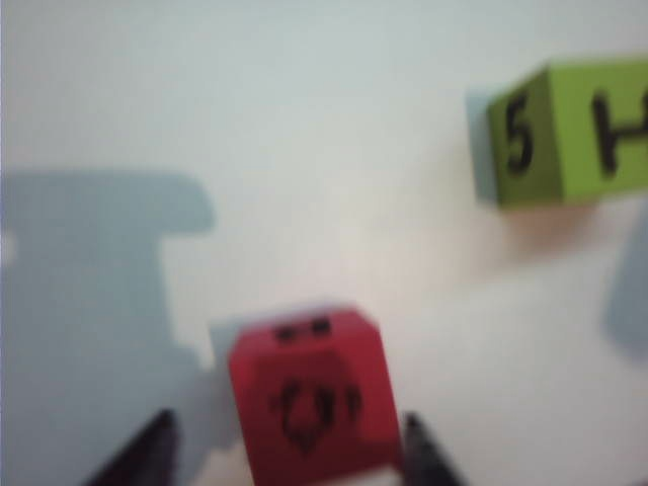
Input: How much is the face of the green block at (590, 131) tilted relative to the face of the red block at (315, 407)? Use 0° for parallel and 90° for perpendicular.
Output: 1°
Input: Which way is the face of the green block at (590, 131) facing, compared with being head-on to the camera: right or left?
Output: Right
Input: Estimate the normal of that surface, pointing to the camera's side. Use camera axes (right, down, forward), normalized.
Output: (0.09, -0.02, -1.00)
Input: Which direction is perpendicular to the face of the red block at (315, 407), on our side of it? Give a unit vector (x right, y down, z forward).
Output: (0.11, -0.01, -0.99)
